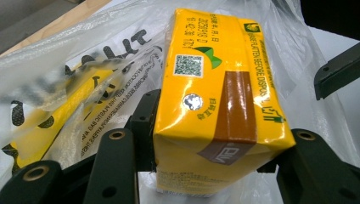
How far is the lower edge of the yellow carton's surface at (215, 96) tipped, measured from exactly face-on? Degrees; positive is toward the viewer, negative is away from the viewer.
31
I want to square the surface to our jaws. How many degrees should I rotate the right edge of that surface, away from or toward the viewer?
turn it toward the viewer by 5 degrees
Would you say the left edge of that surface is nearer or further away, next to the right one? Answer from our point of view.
nearer
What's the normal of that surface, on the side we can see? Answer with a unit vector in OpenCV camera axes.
x=0.08, y=-0.48, z=-0.87
